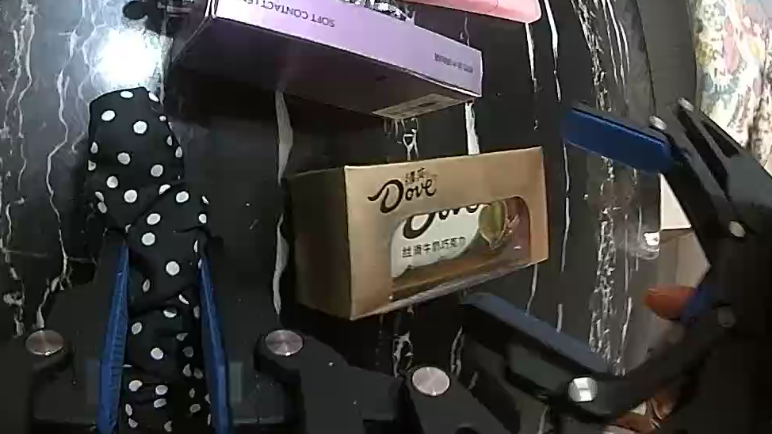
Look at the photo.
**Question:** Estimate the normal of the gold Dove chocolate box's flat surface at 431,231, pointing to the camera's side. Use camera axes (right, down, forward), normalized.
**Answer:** (0.59, 0.06, -0.81)

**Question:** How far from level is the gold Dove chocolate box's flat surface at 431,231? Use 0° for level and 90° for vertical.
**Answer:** 3 deg

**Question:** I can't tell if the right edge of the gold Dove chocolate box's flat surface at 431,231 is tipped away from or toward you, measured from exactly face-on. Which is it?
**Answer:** away from me

